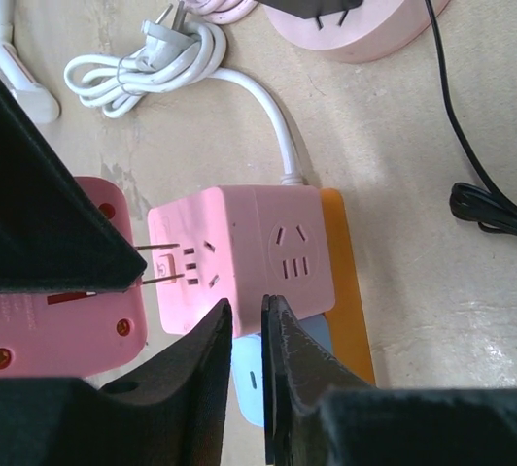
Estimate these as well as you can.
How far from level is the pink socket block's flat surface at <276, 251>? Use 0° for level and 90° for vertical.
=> 87°
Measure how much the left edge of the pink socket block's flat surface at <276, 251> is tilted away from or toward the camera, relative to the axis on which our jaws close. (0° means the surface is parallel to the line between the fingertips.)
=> toward by 42°
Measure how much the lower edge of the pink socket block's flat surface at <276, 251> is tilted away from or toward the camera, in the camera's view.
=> toward by 5°
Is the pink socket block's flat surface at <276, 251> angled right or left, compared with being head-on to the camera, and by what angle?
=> right by 43°
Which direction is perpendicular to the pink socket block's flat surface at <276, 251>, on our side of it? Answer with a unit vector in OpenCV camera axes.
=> x=0.65, y=-0.10, z=-0.76
